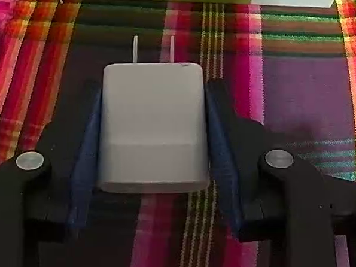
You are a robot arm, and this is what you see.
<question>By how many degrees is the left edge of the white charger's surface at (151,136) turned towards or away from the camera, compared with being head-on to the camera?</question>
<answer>0 deg</answer>
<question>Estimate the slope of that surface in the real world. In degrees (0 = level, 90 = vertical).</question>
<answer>11 deg</answer>
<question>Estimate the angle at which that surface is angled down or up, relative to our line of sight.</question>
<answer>5 deg up</answer>
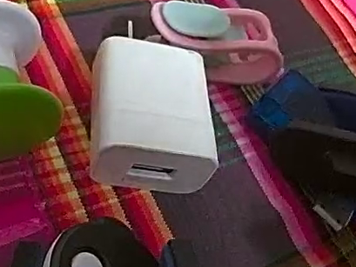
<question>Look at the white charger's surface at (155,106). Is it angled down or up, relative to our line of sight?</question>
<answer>Up</answer>
